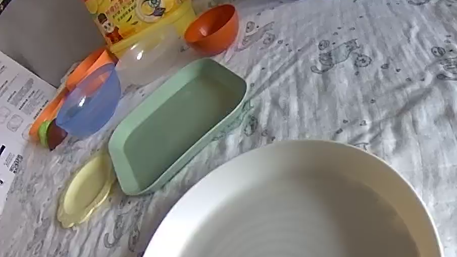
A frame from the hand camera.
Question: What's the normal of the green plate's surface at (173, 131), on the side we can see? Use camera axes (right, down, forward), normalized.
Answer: [-0.48, -0.68, -0.55]

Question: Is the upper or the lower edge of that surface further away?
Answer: upper

